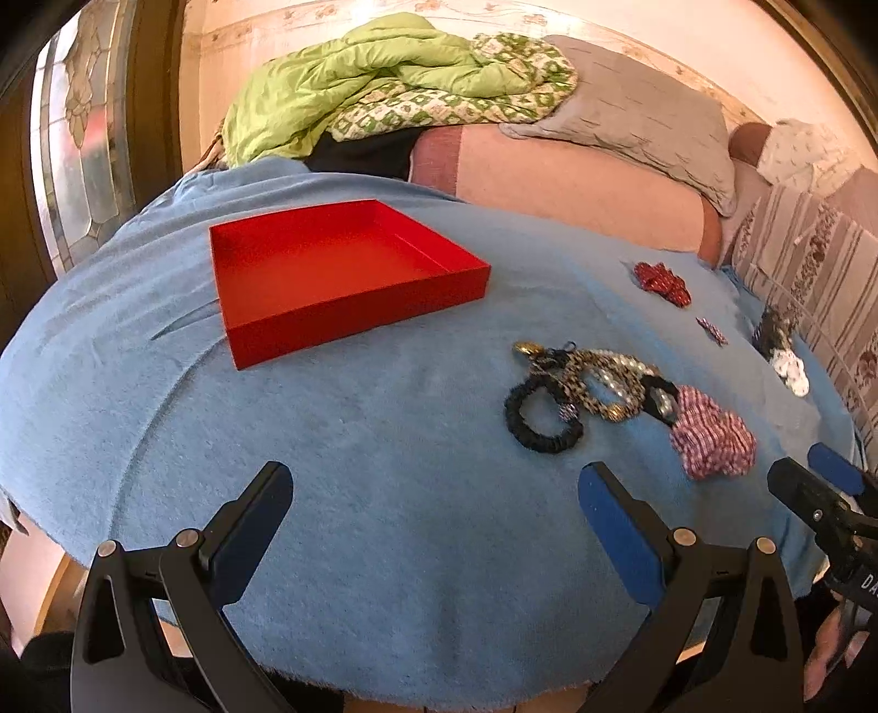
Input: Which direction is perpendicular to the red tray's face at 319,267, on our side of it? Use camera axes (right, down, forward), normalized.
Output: [0.16, -0.74, -0.66]
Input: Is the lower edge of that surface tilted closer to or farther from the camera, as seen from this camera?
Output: closer to the camera
